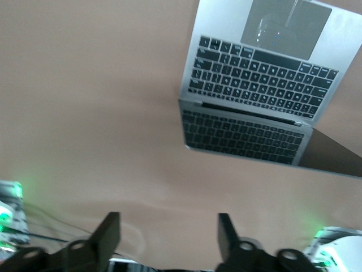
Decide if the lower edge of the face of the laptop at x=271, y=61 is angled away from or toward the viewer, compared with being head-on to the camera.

away

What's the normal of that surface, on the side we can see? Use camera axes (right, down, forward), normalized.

x=0.06, y=0.47, z=-0.88

